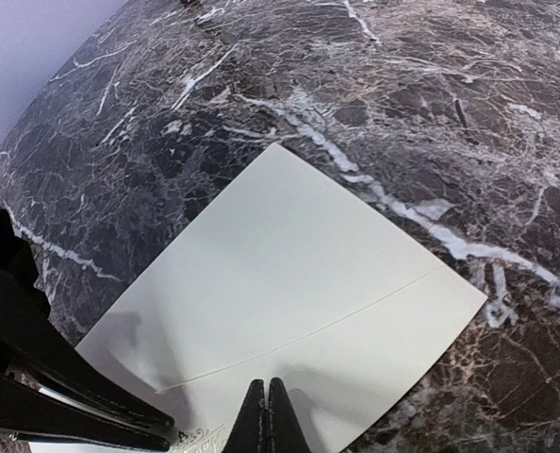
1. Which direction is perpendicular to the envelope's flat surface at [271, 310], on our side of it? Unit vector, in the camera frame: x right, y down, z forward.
x=-0.35, y=-0.44, z=-0.82
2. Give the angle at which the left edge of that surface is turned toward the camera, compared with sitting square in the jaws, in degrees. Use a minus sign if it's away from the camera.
-22
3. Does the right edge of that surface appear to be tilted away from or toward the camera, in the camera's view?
Toward
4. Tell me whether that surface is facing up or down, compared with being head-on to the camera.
Up
